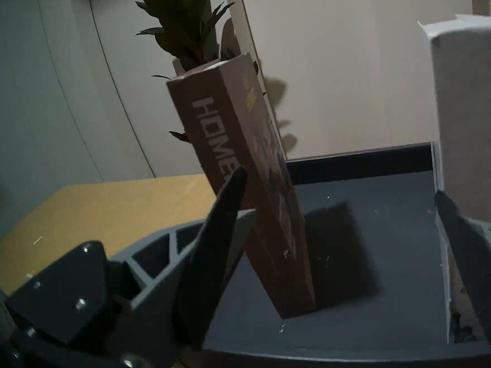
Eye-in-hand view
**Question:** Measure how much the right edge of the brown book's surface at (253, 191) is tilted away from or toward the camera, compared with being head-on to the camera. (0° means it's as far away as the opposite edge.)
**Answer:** Toward by 3°.

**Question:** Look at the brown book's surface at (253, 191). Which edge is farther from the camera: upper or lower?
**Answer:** Lower.

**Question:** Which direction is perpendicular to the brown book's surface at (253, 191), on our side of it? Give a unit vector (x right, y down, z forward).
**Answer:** x=-0.07, y=0.50, z=-0.87

